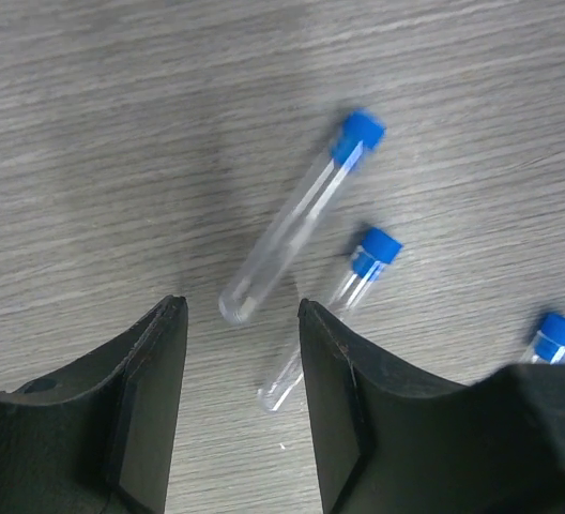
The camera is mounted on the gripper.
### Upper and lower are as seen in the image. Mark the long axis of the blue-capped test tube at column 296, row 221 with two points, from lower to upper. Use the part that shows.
column 225, row 318 and column 373, row 117

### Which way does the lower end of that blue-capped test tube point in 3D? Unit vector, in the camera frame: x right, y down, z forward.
[-0.58, 0.78, 0.24]

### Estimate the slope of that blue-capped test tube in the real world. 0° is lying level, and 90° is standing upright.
2°

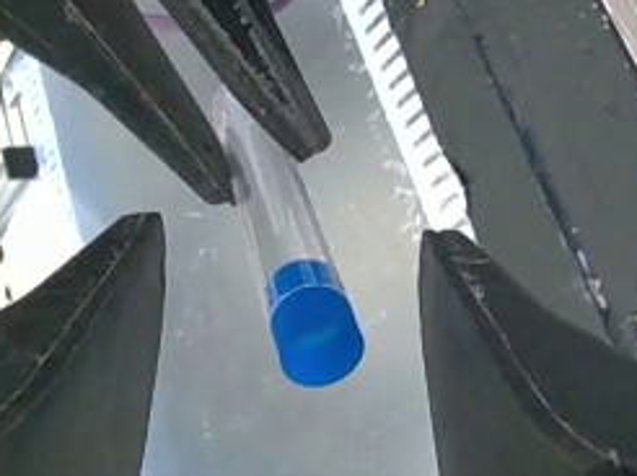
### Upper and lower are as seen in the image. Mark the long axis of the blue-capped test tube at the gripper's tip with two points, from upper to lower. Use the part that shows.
column 234, row 87 and column 333, row 384

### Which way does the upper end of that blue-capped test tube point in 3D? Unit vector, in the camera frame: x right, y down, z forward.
[-0.22, -0.57, 0.79]

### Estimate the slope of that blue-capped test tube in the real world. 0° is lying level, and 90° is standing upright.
22°

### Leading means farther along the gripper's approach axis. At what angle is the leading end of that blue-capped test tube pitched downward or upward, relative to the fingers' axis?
21° downward

